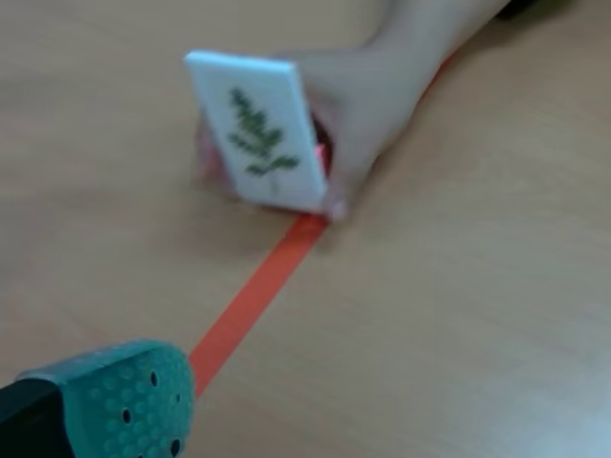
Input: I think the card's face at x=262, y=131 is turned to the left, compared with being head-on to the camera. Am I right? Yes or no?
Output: Yes.
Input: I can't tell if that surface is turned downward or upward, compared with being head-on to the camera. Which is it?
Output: Down.
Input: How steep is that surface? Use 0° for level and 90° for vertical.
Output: 82°.
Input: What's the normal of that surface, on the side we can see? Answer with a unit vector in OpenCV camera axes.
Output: x=-0.40, y=0.63, z=-0.67
